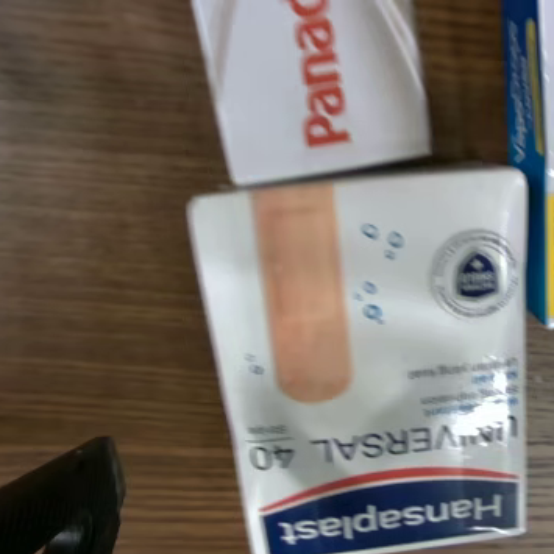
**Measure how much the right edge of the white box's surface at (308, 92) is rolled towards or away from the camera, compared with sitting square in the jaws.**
away from the camera by 4 degrees

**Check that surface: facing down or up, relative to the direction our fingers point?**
up

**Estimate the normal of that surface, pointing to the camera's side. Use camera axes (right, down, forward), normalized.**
(-0.13, 0.23, -0.96)

